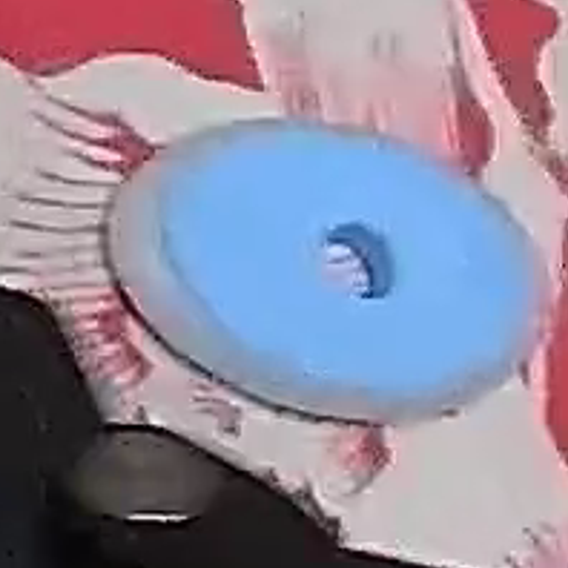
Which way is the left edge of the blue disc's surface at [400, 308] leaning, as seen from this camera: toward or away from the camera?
Toward the camera.

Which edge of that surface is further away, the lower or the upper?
The upper edge.

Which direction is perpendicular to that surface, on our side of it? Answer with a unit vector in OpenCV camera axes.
x=0.60, y=-0.31, z=-0.74

